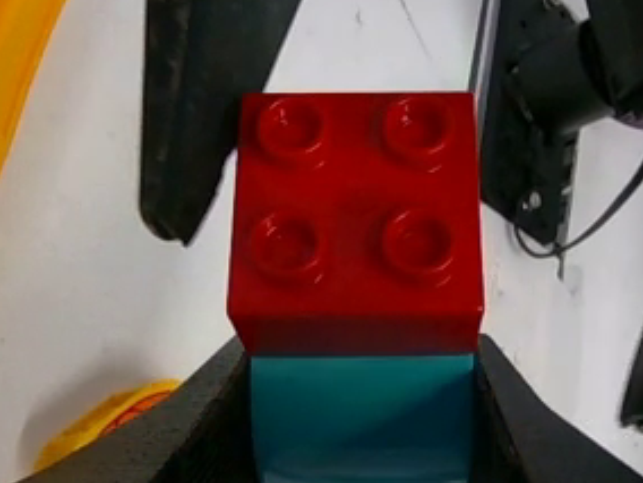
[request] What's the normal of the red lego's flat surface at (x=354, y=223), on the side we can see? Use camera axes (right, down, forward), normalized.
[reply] [-0.06, -0.38, -0.92]
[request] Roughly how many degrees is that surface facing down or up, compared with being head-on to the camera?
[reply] 24 degrees up.
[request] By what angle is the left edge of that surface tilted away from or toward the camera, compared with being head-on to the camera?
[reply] 2 degrees away.
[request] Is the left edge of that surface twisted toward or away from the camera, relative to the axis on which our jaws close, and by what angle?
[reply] 1 degree toward.
